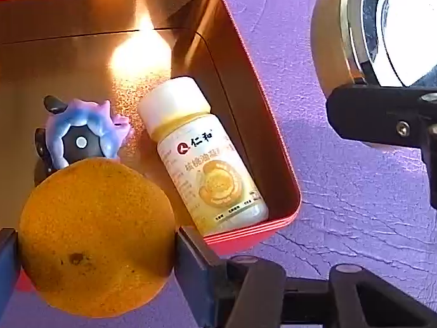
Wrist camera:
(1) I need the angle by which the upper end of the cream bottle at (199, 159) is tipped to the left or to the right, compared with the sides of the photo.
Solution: 26 degrees left
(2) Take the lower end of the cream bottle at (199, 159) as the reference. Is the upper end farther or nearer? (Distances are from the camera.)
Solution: farther
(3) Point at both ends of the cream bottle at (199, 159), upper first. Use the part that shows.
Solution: (161, 83) and (235, 236)
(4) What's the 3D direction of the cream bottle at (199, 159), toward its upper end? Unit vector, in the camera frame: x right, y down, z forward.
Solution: [-0.44, -0.87, 0.23]
